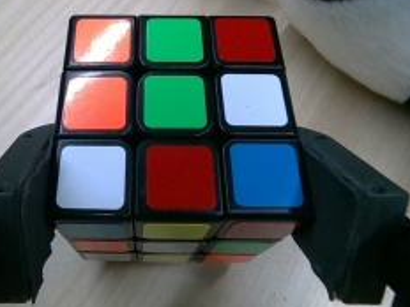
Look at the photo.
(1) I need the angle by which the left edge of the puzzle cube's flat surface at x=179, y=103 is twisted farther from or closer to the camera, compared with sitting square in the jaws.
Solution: farther from the camera by 2°
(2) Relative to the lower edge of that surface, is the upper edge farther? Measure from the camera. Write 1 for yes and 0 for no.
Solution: 1
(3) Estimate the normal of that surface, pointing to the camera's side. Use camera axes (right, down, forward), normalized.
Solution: x=0.12, y=-0.38, z=-0.92
